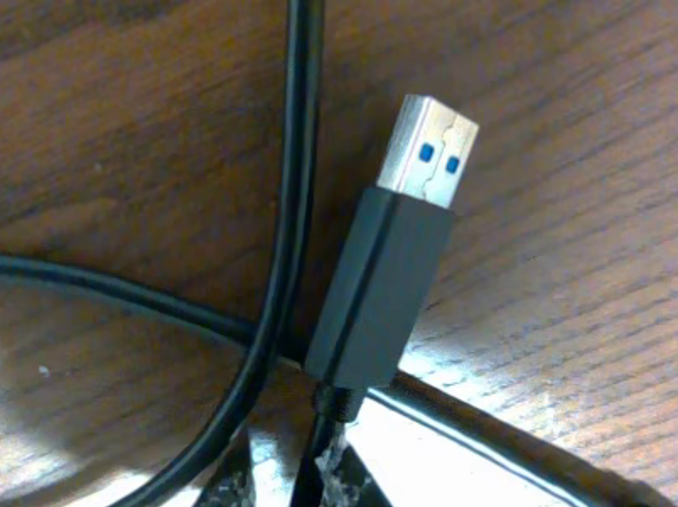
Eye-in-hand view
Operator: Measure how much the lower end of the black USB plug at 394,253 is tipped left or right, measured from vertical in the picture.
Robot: 22 degrees left
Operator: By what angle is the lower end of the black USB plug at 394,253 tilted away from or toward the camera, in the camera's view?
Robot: 1 degree away
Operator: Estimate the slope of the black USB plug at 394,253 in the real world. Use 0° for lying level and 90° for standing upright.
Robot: 8 degrees
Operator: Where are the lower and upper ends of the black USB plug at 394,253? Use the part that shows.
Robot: 339,390 and 452,104
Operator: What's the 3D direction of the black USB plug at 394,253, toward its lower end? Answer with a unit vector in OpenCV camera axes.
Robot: [-0.35, 0.93, 0.06]
